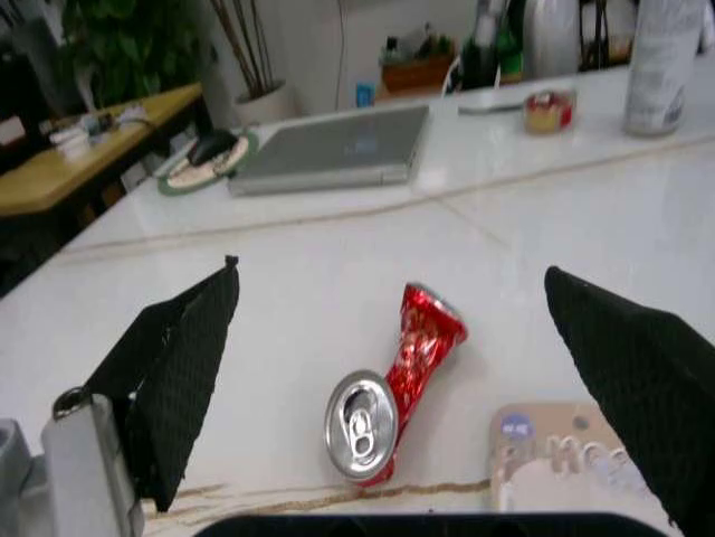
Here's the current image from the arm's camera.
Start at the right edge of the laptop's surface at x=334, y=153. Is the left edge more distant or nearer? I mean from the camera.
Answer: more distant
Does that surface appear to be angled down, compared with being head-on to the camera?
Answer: nope
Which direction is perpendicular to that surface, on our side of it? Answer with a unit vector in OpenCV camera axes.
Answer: (-0.23, -0.77, -0.60)
